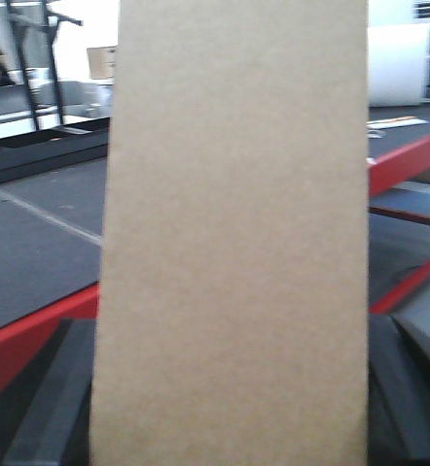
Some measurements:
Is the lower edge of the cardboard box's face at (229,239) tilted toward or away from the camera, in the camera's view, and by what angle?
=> 3 degrees toward.
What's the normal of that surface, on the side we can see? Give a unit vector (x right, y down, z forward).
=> [-0.01, -0.07, -1.00]
